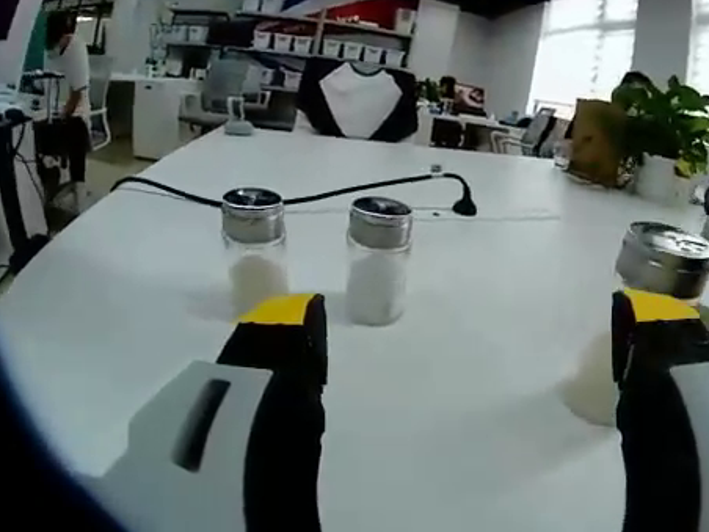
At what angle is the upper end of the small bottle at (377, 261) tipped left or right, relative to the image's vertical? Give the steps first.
Ends: upper (384, 197); lower (372, 324)
Result: right by 6°
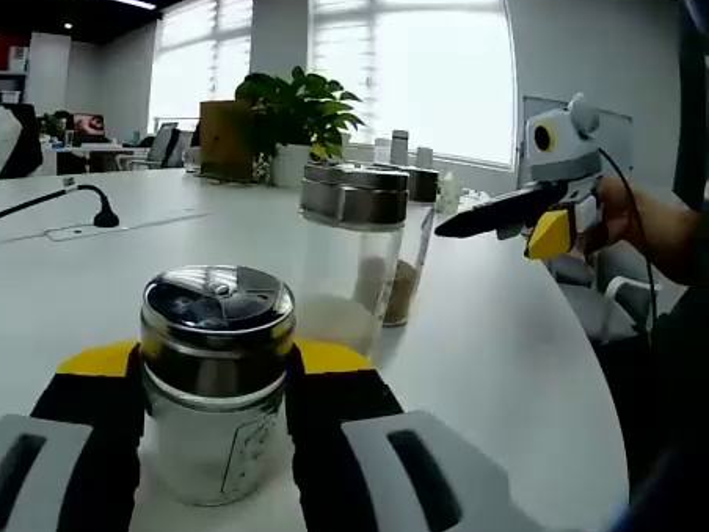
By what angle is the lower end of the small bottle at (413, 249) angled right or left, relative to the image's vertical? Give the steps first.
Ends: lower (392, 327); upper (427, 169)
Result: left by 13°
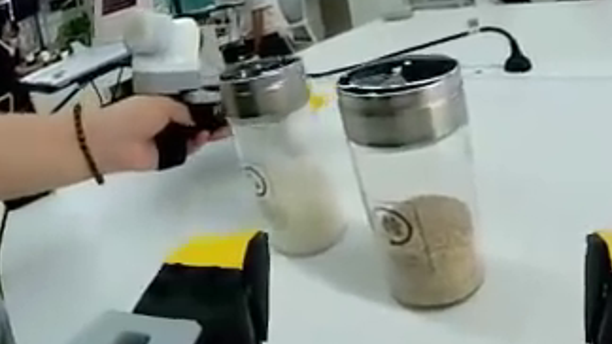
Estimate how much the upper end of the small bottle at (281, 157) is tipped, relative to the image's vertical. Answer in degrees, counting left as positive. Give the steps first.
Ends: upper (254, 58); lower (316, 253)
Result: 17
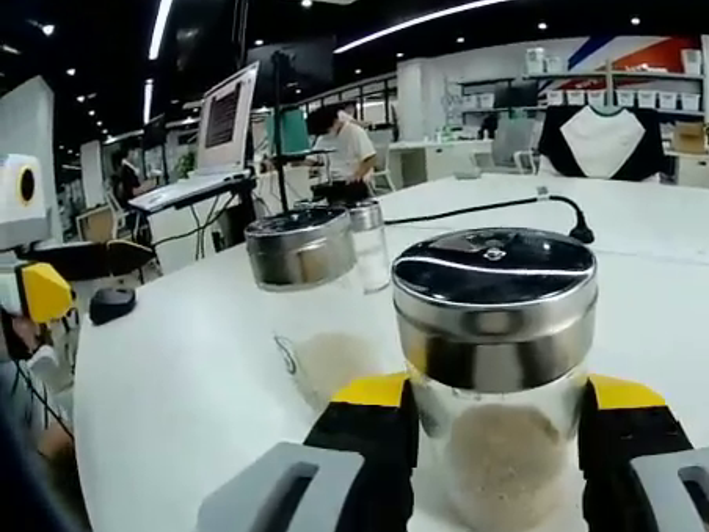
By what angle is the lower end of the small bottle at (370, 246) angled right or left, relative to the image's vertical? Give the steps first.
Ends: lower (378, 290); upper (364, 201)
Result: right by 9°
